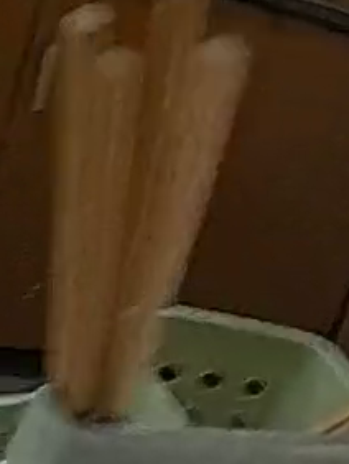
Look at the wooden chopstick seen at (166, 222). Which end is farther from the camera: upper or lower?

Lower

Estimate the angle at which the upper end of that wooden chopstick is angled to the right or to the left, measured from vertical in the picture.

16° right

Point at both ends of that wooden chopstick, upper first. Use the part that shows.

(214, 30) and (108, 411)

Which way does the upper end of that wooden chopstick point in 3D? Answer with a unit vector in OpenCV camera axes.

[0.20, -0.65, -0.73]

